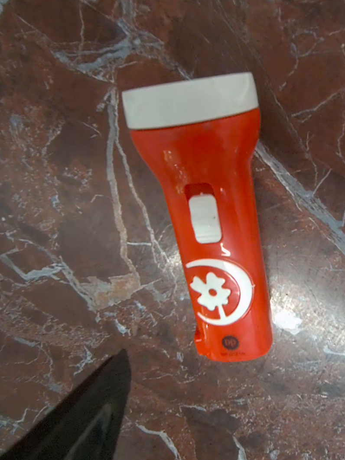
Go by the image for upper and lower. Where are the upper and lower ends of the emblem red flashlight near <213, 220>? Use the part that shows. <188, 80> and <238, 363>
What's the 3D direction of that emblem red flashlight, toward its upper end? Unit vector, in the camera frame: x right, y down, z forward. x=-0.23, y=-0.86, z=-0.46
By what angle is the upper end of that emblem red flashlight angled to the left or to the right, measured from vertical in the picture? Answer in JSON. {"direction": "left", "degrees": 10}
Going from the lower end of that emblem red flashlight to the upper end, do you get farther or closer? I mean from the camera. closer
